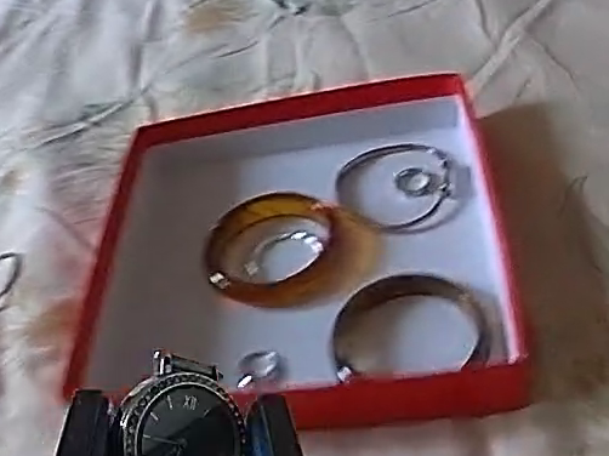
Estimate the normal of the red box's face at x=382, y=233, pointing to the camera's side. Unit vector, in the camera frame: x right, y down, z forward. x=-0.21, y=-0.70, z=-0.69
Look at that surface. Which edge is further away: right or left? The left edge
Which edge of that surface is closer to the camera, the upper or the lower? The lower edge
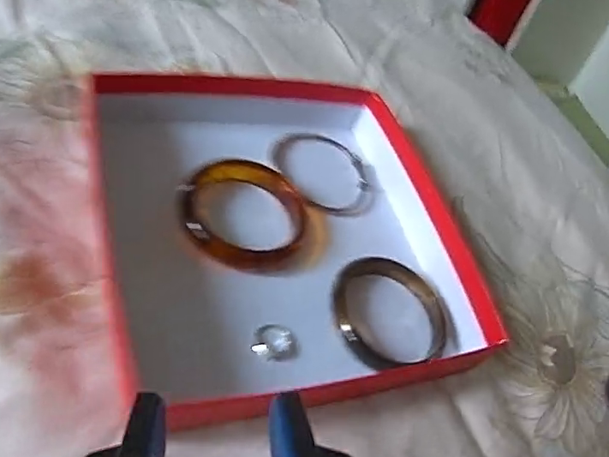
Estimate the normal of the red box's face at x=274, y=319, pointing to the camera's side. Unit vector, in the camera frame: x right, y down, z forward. x=0.36, y=-0.59, z=-0.72
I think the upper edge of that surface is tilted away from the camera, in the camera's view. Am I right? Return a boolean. True
